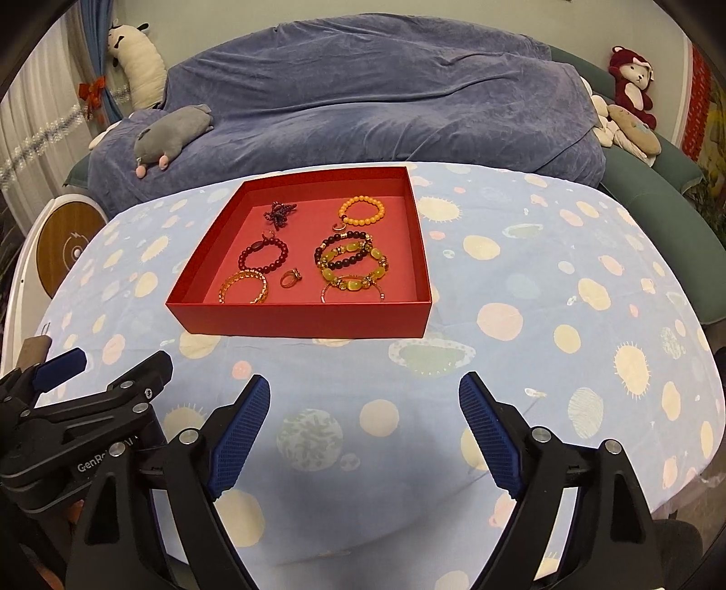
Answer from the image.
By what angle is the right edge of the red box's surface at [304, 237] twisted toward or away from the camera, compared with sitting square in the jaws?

toward by 4°

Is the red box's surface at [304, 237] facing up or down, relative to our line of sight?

up

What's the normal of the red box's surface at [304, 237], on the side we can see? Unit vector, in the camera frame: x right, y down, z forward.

(-0.07, -0.63, -0.77)

